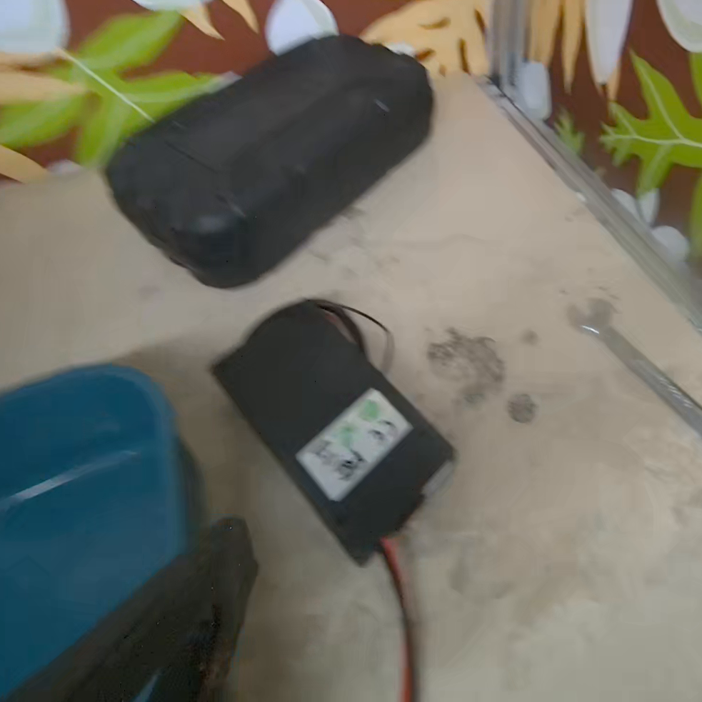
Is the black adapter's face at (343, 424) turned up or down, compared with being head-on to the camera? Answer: Up.
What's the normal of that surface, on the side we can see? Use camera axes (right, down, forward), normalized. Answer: [-0.16, -0.52, -0.84]
